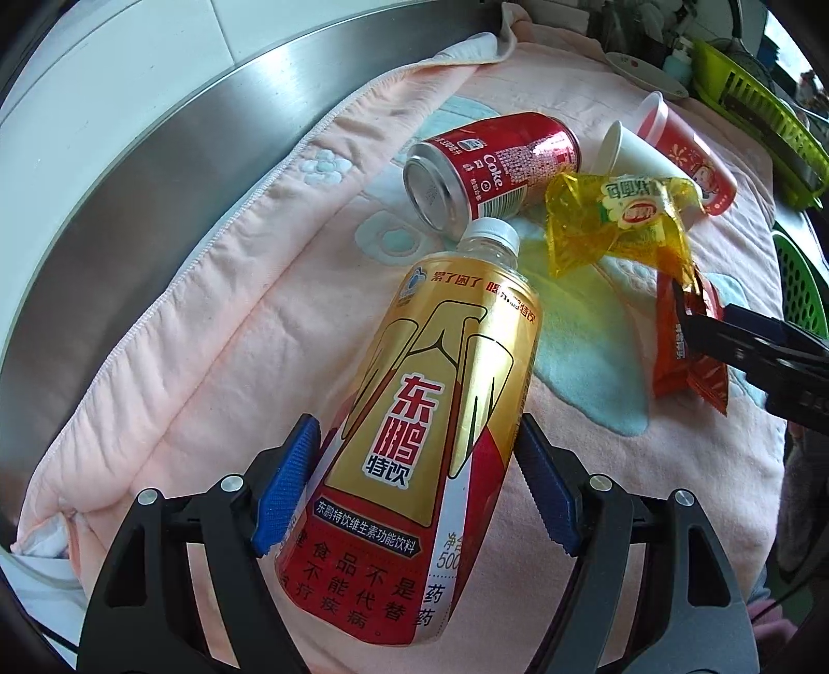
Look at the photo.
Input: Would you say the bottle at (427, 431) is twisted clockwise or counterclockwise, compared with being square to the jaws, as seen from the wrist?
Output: Clockwise.
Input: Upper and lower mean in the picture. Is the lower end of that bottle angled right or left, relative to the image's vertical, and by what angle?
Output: 21° left.
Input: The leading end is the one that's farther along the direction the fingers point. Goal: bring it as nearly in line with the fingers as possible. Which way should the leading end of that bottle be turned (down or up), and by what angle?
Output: Turn it 47° down.
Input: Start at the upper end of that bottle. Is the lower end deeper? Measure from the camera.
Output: No.
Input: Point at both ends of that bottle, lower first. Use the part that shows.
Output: (341, 632) and (500, 220)
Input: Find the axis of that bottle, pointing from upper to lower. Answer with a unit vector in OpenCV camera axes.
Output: x=-0.36, y=0.83, z=-0.43
